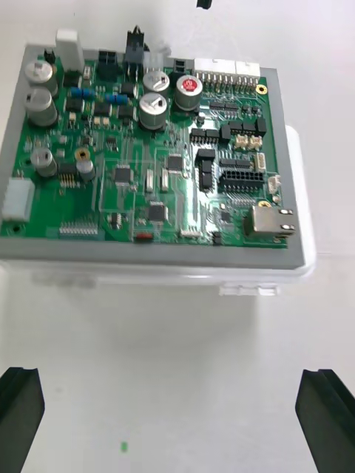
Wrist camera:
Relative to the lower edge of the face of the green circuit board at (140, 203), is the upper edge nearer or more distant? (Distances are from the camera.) More distant
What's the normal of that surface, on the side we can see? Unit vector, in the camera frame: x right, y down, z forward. (0.12, -0.30, -0.95)
